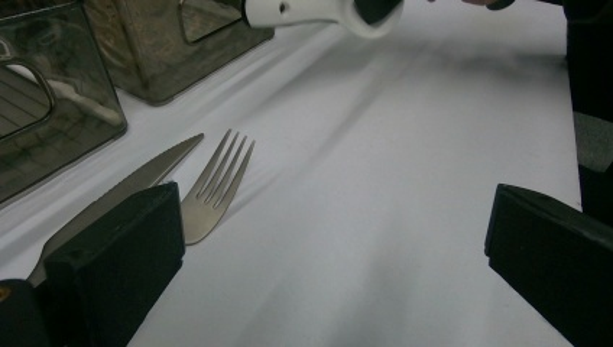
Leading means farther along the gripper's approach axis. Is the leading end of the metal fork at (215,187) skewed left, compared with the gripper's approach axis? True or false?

false

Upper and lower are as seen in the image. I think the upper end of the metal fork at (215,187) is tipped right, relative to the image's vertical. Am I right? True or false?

true

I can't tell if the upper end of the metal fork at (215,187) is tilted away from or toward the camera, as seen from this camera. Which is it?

away from the camera

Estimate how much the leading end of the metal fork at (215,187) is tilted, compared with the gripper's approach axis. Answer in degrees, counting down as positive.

-29

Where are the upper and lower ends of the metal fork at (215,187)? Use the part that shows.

(242,134) and (185,244)

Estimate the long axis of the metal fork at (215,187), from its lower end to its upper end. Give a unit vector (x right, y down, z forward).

x=0.19, y=-0.71, z=0.68

